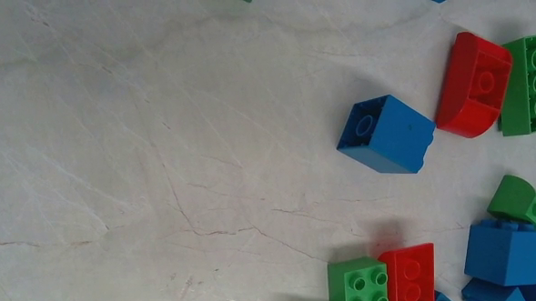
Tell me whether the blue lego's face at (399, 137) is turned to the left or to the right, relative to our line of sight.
right

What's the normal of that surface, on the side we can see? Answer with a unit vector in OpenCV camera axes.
x=0.36, y=-0.03, z=-0.93

